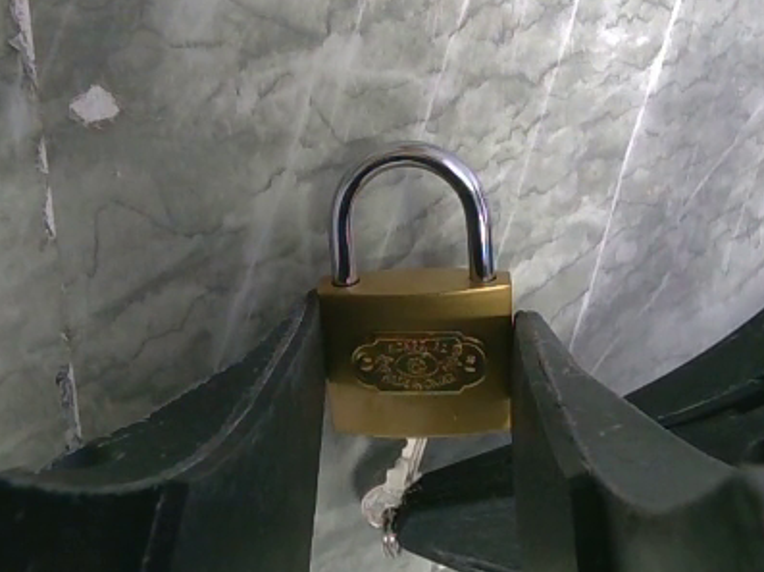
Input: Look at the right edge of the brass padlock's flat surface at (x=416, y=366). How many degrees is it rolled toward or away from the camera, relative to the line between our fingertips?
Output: away by 1°
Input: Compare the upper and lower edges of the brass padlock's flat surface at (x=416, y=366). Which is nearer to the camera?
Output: upper
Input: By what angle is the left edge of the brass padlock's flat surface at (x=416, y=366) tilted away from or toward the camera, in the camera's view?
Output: away by 2°
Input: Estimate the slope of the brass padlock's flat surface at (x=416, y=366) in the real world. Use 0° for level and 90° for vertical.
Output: 41°
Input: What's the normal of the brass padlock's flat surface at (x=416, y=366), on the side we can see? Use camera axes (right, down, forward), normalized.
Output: [-0.08, 0.38, -0.92]
